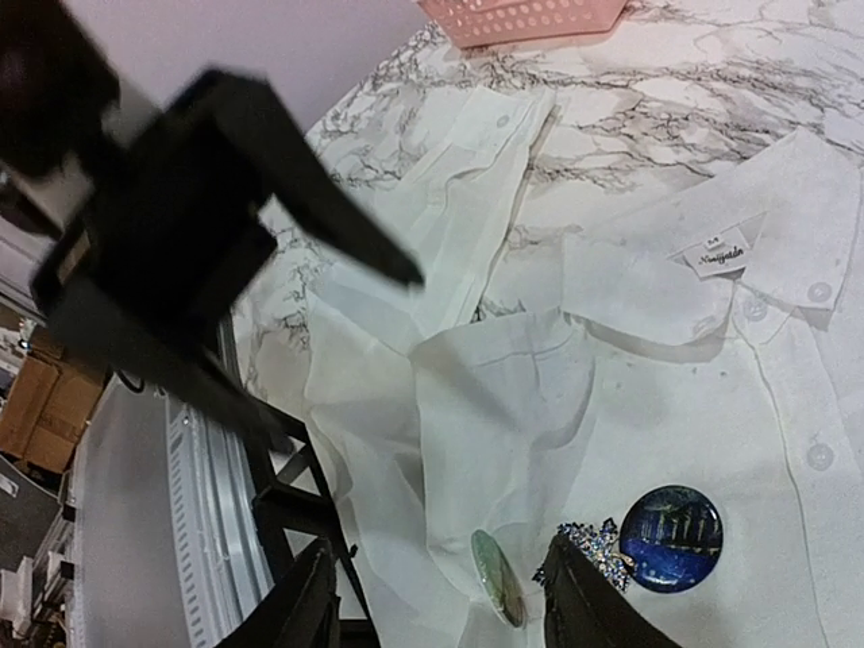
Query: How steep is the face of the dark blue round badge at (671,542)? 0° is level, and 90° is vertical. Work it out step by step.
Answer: Normal (right, down, forward): [-0.61, -0.42, -0.67]
Up: [-0.55, -0.46, -0.70]
Result: 4 degrees
